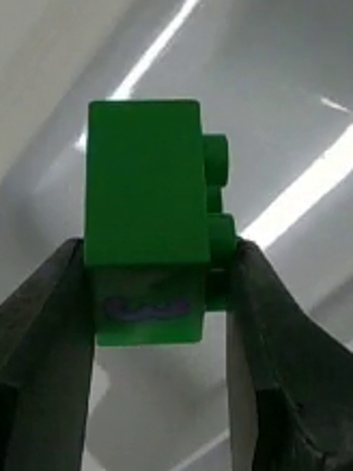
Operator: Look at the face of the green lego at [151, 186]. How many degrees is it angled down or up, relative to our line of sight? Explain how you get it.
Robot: Normal (right, down, forward): [-0.01, -0.49, -0.87]
Result: 32° up
